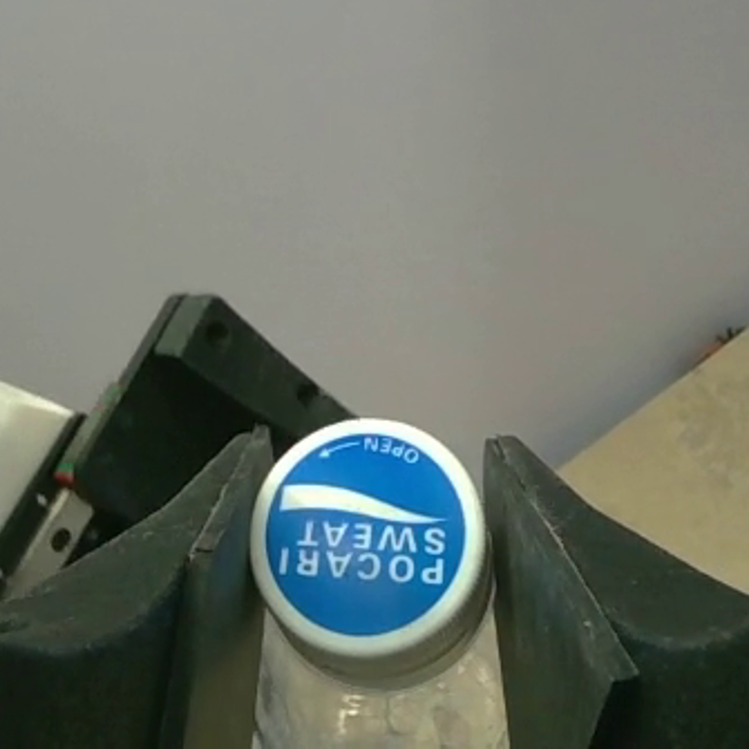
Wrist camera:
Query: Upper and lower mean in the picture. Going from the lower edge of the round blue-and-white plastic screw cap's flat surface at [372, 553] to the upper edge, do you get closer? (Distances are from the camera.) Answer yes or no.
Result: No
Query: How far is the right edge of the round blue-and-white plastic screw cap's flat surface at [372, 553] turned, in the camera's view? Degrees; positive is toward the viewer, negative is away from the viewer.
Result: 6
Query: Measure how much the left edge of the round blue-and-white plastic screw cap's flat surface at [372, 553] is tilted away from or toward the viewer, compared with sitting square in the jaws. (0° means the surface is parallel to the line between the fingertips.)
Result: 5 degrees away
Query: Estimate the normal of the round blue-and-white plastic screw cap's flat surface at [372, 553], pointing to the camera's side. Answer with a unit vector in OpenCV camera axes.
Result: [-0.10, -0.39, -0.92]
